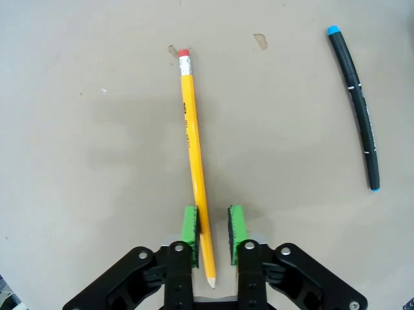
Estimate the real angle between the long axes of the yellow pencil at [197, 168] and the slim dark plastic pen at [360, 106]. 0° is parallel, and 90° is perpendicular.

15°

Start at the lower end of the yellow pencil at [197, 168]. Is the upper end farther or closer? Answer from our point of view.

closer

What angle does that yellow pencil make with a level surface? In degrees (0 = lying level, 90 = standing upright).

2°

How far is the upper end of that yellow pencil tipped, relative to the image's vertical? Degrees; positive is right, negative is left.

-7

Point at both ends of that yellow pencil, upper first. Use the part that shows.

[182, 49] and [213, 287]

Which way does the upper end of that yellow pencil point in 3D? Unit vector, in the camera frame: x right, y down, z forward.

x=-0.12, y=-0.98, z=-0.16

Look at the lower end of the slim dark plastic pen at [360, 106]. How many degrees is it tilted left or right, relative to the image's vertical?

right by 15°

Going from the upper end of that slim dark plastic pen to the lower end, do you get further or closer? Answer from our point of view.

further

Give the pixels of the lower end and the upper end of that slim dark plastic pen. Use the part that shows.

[375, 190] and [331, 26]

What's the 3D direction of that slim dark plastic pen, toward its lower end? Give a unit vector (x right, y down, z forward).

x=0.37, y=0.91, z=0.18

